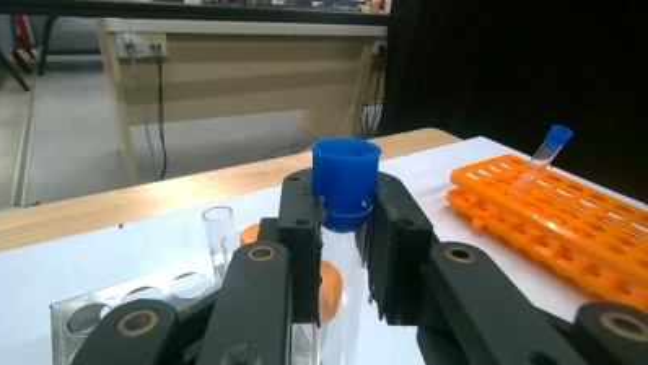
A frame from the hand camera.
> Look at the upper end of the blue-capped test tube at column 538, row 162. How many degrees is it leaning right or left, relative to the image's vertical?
Right by 38°.
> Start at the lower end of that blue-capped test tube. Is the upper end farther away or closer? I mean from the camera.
Closer.
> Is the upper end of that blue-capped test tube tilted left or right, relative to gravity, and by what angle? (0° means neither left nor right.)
Right by 9°.
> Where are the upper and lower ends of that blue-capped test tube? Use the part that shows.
column 565, row 128 and column 514, row 194
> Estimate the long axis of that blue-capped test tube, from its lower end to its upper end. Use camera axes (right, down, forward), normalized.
(0.13, -0.70, -0.71)
